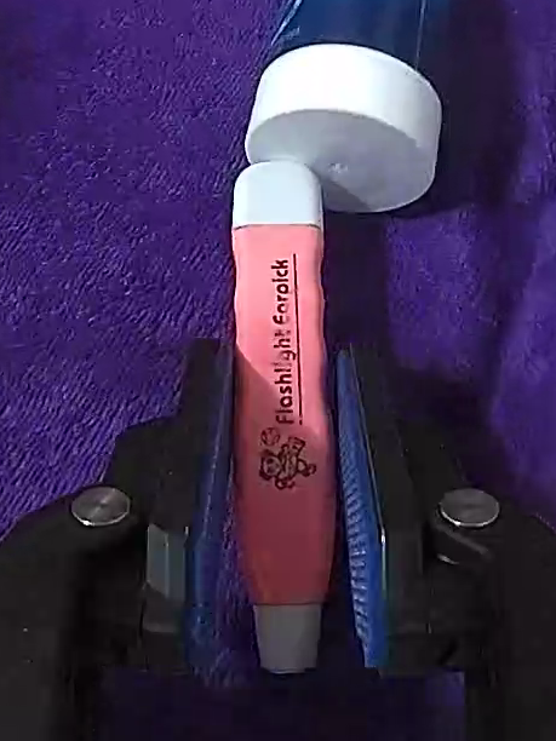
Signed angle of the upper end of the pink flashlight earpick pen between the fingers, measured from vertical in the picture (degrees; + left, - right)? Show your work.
Ends: upper (x=271, y=161); lower (x=292, y=671)
Result: 2
